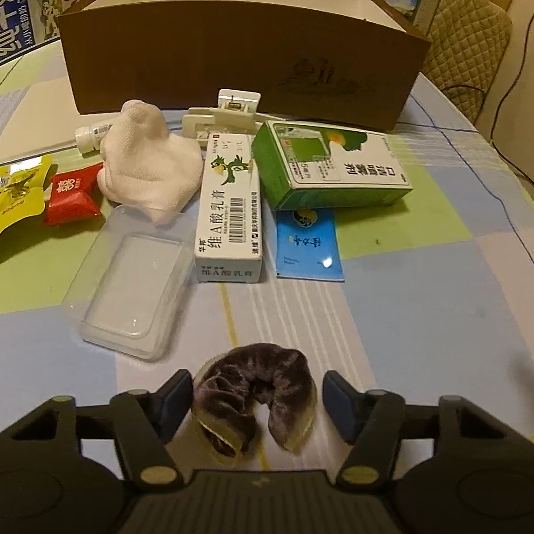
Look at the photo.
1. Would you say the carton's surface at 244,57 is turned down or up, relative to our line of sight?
down
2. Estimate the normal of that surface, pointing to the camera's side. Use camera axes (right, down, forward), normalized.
x=0.02, y=0.86, z=-0.51
